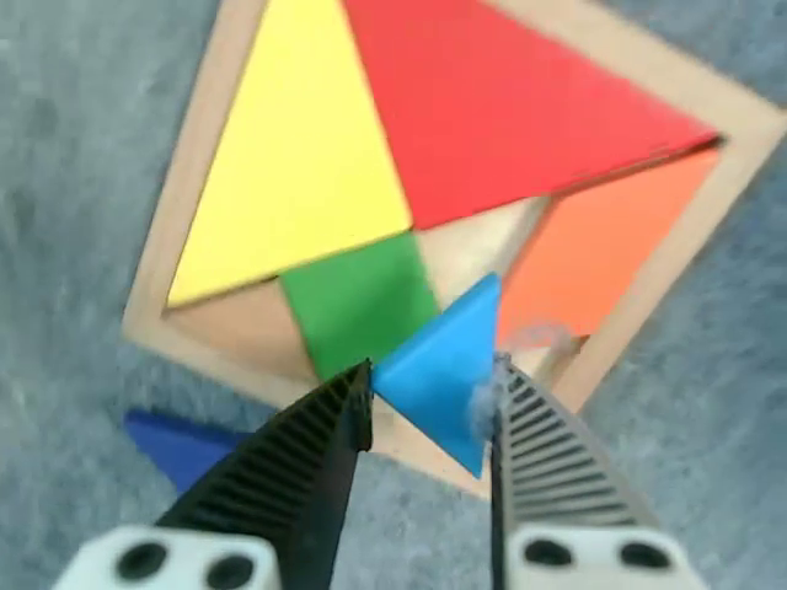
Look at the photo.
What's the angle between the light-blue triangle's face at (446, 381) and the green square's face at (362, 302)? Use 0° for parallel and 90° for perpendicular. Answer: 6°
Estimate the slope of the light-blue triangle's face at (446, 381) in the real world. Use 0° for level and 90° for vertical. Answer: 5°
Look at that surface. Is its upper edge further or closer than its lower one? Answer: Closer
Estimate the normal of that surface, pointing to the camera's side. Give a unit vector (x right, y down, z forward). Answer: x=0.01, y=0.36, z=-0.93
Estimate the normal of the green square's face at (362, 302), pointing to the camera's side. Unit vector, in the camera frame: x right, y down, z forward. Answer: x=-0.09, y=0.36, z=-0.93
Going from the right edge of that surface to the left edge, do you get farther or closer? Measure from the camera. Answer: Farther
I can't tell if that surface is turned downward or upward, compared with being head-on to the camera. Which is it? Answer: Down
